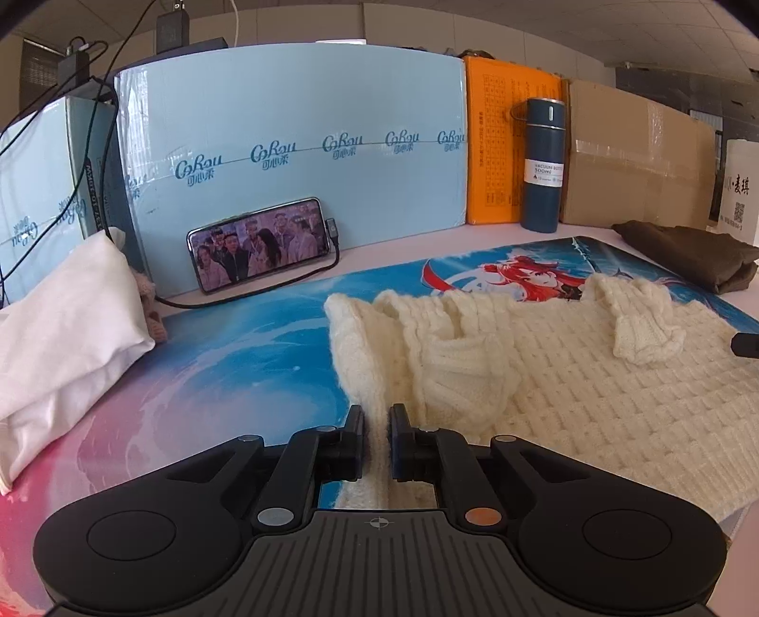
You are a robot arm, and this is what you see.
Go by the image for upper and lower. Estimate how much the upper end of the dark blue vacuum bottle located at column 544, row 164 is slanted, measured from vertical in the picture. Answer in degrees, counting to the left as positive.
-3

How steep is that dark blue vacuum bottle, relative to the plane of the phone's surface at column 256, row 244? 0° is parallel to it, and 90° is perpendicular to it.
14 deg

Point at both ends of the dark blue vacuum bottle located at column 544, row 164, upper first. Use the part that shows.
column 545, row 98 and column 538, row 231

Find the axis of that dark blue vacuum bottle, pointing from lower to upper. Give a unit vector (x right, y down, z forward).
(-0.04, -0.88, -0.48)

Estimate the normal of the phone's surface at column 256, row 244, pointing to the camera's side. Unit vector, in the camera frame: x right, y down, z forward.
(0.47, 0.18, -0.86)

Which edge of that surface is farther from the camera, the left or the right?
Right

